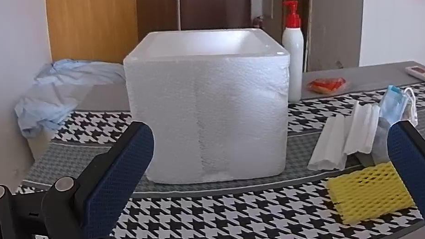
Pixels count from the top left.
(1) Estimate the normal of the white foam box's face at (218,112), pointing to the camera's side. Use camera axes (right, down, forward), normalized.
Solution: x=0.05, y=0.46, z=-0.88
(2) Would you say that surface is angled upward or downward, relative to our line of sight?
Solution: down
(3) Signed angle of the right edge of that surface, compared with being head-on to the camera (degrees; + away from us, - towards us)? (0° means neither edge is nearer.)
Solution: 5
